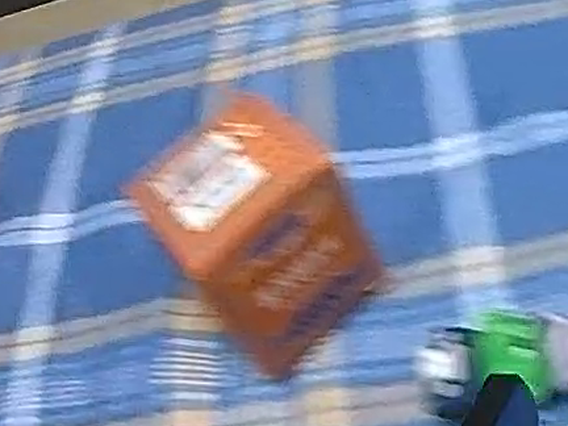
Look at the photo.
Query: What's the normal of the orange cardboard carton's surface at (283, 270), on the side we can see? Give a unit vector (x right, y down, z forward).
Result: (0.51, 0.43, -0.74)
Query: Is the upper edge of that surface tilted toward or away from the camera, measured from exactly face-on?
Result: toward
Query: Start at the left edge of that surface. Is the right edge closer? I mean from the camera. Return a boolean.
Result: false
